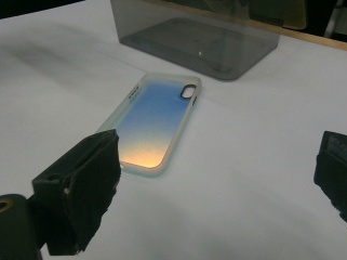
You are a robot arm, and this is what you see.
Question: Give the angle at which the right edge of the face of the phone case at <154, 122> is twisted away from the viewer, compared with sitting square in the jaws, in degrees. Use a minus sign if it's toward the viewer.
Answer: -1

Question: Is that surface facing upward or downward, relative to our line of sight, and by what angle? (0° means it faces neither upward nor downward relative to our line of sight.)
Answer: 50° up

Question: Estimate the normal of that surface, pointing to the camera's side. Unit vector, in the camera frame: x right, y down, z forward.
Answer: [-0.06, -0.74, -0.67]

